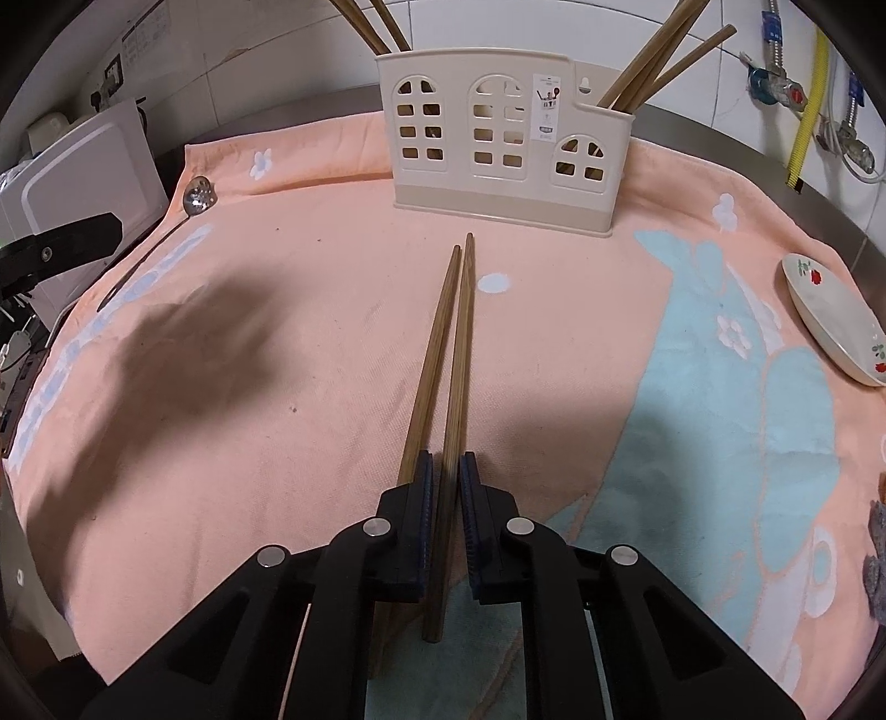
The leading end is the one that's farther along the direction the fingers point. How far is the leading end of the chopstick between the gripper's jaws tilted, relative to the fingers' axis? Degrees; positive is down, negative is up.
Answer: -37
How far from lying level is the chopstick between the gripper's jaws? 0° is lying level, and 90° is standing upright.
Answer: 1°.
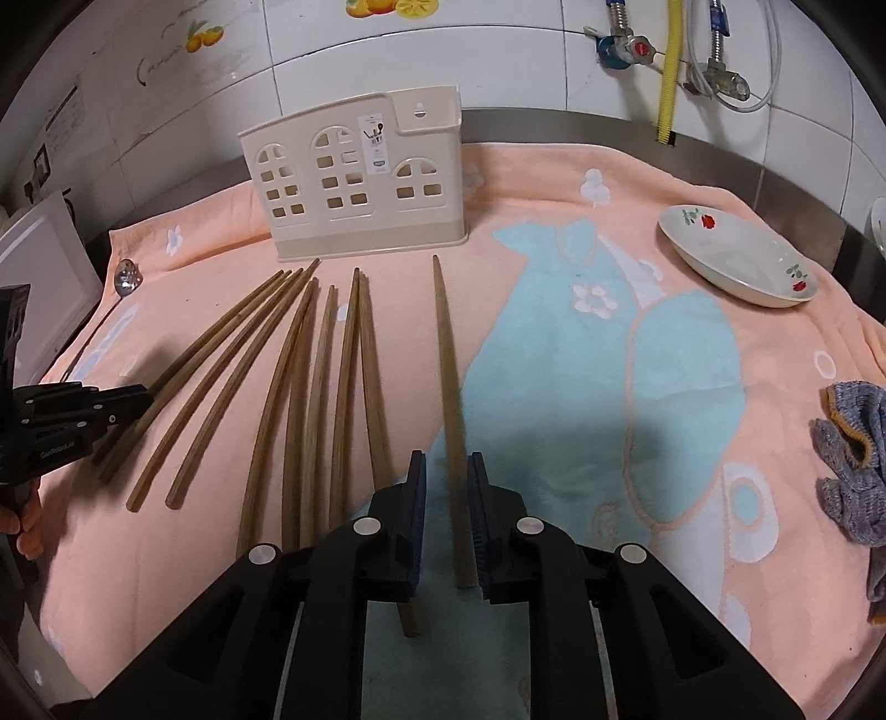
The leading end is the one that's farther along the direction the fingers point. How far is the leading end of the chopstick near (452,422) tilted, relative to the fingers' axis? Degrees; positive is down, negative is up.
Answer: -32
